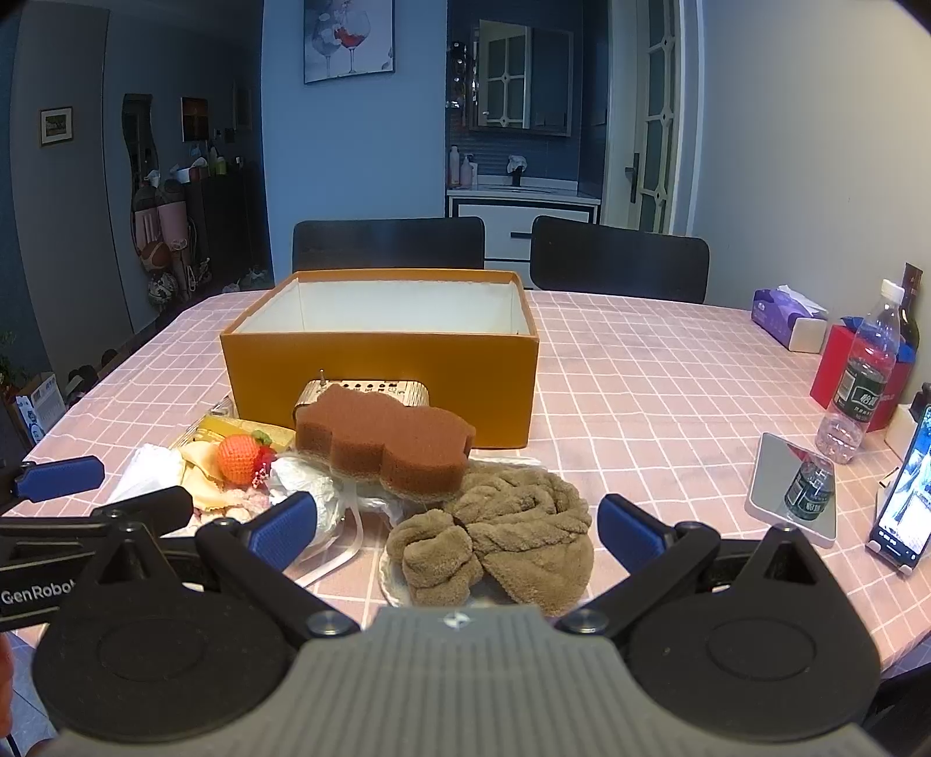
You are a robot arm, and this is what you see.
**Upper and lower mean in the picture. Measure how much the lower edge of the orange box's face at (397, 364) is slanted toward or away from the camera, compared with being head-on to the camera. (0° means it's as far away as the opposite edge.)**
Away by 29°

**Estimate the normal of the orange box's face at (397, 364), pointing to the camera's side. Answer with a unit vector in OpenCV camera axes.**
[-0.02, 0.50, -0.87]

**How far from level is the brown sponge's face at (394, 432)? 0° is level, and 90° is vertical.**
12°

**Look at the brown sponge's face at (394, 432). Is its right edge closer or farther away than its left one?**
Farther away

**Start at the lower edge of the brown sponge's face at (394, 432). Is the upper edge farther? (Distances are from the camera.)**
Yes

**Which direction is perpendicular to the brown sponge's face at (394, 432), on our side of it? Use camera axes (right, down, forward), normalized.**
[0.21, -0.88, -0.43]

